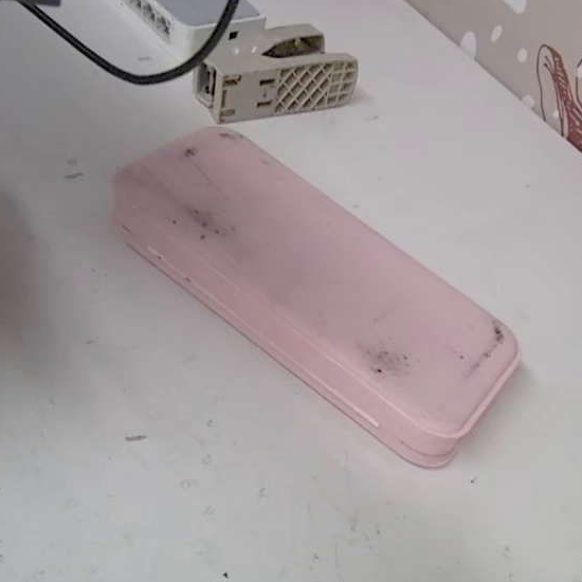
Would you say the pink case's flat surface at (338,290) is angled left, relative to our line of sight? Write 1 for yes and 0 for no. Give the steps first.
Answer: Normal (right, down, forward): (0.22, -0.72, -0.66)
Result: 0
